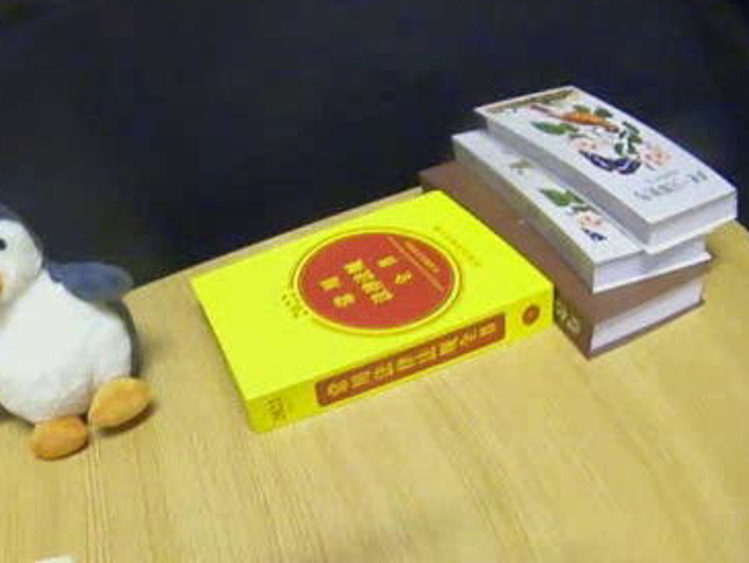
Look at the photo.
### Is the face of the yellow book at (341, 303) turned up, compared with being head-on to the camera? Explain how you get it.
Normal (right, down, forward): x=-0.13, y=-0.79, z=-0.60
Result: yes

